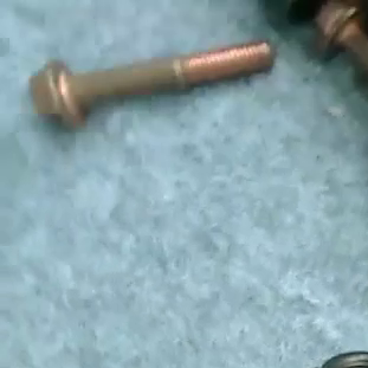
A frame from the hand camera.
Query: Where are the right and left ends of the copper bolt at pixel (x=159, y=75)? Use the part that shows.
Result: (x=274, y=54) and (x=32, y=100)
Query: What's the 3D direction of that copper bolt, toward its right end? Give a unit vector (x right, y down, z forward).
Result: x=0.94, y=-0.23, z=-0.24
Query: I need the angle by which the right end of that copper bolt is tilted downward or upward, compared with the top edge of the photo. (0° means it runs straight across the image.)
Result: 11 degrees up
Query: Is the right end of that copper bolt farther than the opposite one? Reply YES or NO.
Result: NO
